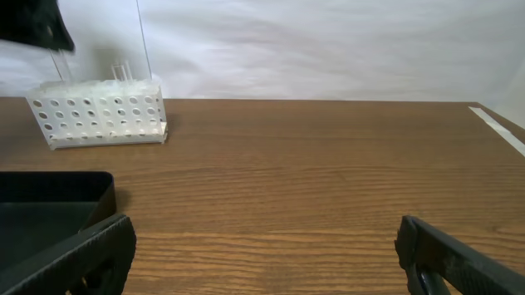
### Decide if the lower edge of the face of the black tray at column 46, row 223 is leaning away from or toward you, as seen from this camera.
toward

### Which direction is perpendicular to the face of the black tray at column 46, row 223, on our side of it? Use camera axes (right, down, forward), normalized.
x=0.03, y=-0.83, z=-0.55

